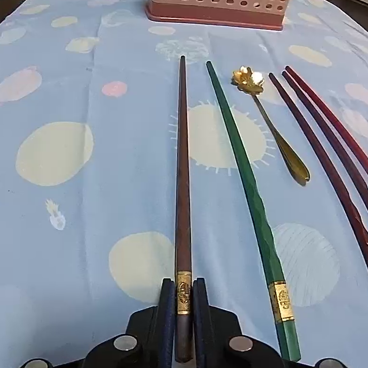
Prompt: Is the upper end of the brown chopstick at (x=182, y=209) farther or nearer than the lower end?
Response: Farther

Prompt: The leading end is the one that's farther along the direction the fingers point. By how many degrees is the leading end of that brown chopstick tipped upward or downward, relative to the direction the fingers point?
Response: Upward by 40 degrees

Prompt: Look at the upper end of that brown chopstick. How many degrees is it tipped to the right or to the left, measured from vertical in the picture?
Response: 0 degrees

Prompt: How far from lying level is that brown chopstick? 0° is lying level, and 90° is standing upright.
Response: 2 degrees

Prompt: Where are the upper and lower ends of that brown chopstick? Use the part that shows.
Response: (x=182, y=56) and (x=184, y=362)

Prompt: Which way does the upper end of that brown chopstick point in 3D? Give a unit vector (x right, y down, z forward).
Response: (-0.01, -0.77, 0.63)

